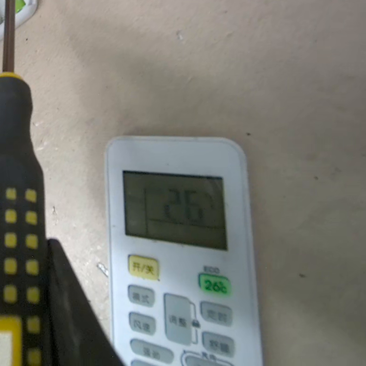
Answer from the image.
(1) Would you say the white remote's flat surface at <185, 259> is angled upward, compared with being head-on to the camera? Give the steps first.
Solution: Normal (right, down, forward): (-0.01, 0.10, -1.00)
Result: Nope
